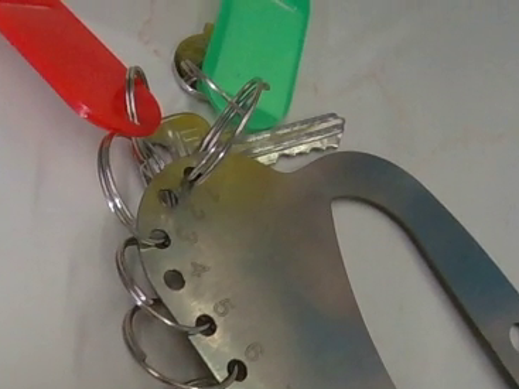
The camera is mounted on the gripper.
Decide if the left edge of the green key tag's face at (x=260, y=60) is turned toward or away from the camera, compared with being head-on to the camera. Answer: Toward
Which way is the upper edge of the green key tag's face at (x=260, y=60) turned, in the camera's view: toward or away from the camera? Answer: Away
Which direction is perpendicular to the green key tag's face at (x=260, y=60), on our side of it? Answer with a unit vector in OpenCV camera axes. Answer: [0.50, -0.41, -0.76]
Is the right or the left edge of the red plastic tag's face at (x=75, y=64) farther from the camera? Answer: Right
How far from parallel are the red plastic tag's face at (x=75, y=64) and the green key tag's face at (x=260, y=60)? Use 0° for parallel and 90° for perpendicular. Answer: 14°
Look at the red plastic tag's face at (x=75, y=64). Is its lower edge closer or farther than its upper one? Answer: Closer
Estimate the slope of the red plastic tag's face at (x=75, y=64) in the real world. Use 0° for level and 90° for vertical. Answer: 17°
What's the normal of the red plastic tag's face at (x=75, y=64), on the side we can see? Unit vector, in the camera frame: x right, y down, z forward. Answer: [0.55, -0.58, -0.60]
